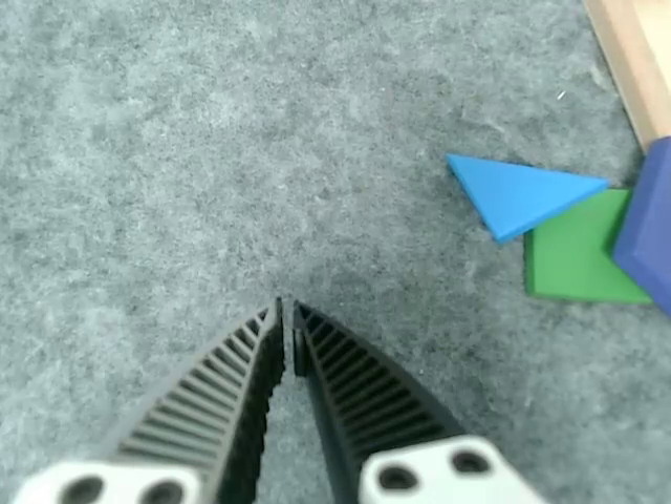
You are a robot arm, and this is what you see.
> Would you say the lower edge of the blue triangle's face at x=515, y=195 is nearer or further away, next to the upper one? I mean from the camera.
nearer
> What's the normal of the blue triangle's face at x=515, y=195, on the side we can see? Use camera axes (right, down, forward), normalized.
(-0.41, -0.26, -0.87)
